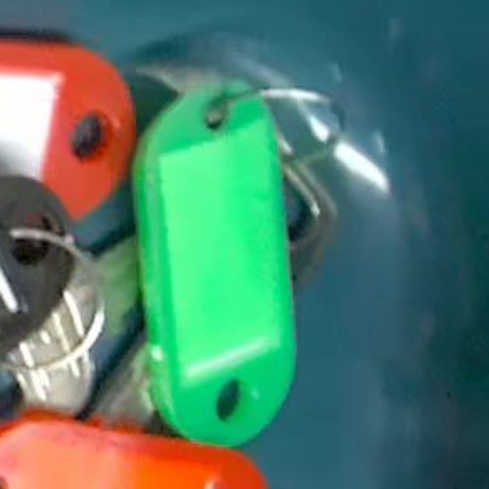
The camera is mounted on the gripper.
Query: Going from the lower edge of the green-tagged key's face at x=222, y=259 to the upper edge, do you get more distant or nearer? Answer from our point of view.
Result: nearer
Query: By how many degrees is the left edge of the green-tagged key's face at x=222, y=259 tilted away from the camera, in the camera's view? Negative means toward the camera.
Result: -41
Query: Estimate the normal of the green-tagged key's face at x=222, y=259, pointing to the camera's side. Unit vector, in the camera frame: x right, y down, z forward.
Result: x=0.67, y=0.12, z=-0.74
